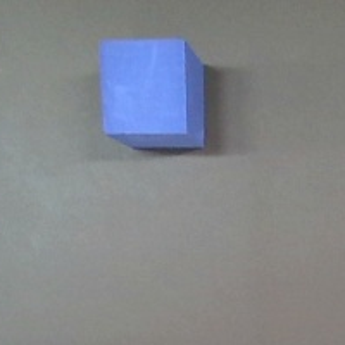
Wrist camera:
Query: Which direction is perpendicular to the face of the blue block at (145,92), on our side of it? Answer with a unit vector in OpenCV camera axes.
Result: x=-0.19, y=-0.10, z=-0.98
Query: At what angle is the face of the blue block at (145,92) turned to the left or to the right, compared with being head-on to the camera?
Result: 13° to the left.
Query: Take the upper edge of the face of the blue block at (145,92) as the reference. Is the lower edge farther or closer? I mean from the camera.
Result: Closer.
